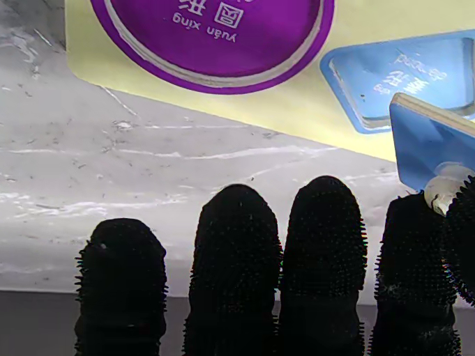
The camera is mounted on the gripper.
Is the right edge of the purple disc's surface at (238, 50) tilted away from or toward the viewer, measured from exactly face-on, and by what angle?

Toward the viewer by 2 deg

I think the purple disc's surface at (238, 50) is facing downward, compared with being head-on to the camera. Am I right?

Yes

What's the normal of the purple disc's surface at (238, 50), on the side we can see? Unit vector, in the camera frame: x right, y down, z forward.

[-0.01, 0.88, -0.48]

